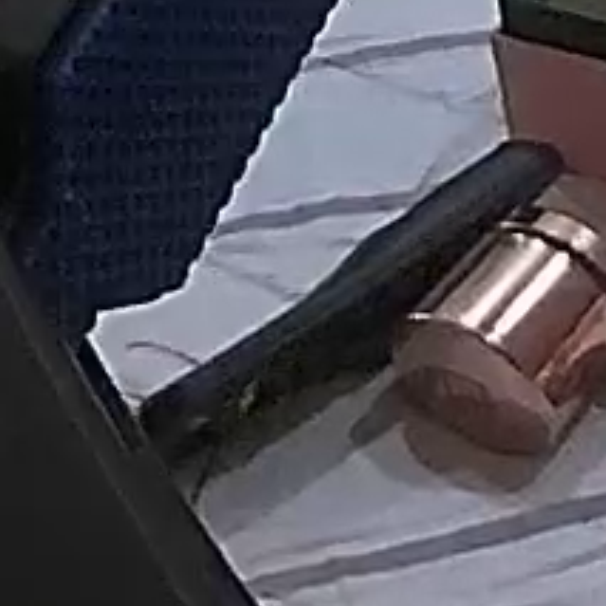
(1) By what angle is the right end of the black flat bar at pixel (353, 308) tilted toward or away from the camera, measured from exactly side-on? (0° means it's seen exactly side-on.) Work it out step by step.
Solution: Ends: right (547, 145); left (159, 461)
Axis, left to right (right, down, forward): [0.74, -0.63, 0.23]
Result: 15° away
